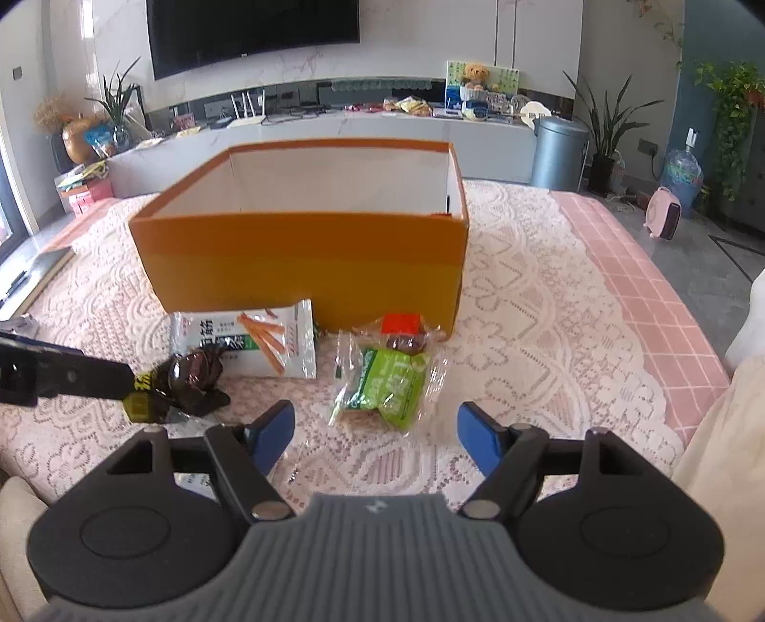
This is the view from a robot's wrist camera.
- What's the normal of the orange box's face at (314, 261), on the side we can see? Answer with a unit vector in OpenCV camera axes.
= (-0.12, 0.65, -0.75)
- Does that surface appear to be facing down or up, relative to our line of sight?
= Down.
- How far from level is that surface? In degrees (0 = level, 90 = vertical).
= 90 deg.
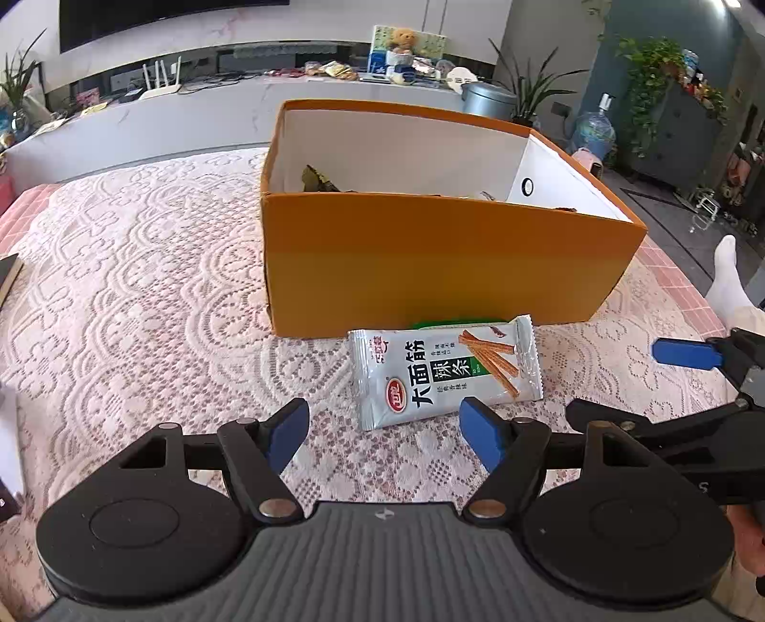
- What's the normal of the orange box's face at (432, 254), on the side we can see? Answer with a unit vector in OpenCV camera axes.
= (0.18, 0.73, -0.66)
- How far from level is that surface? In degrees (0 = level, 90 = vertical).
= 90 deg.
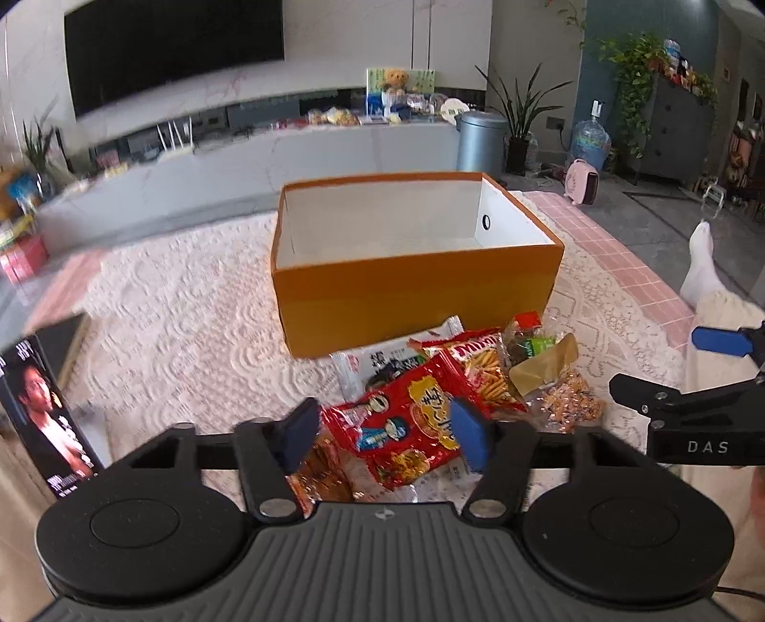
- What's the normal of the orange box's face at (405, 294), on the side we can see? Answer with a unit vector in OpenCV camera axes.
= (0.18, 0.65, -0.74)
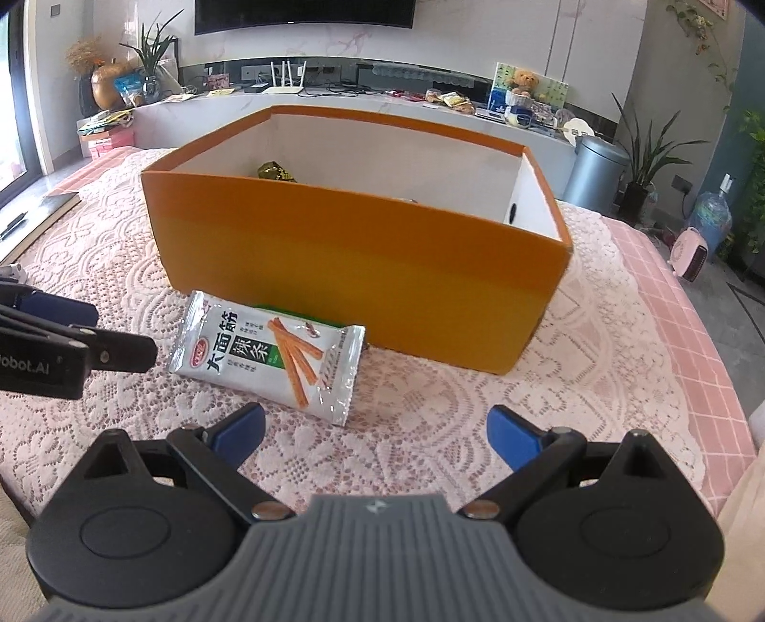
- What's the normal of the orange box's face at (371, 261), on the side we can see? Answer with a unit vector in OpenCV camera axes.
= (-0.22, 0.65, -0.73)
